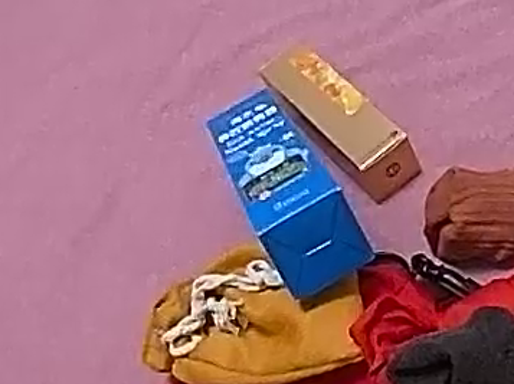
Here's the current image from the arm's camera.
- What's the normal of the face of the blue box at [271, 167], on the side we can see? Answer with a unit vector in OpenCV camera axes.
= [-0.46, -0.78, -0.43]
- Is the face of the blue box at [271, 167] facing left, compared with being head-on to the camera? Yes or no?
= Yes.
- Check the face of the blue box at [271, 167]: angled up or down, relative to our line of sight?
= Up.
